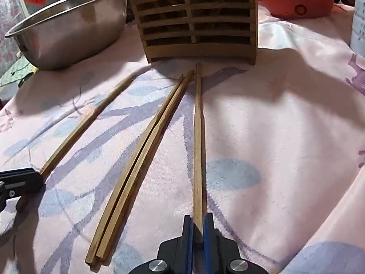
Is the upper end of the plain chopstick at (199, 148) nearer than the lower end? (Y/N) N
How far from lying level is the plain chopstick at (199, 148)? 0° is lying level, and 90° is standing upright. 0 degrees
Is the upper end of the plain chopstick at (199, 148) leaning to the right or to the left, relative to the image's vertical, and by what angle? 0 degrees
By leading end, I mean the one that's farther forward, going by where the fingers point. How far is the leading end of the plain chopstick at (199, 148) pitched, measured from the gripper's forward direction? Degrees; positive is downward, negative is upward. -38
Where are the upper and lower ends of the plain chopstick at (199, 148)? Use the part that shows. (198, 64) and (199, 231)
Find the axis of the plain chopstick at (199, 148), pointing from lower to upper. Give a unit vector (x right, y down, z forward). (0.04, -0.71, 0.70)
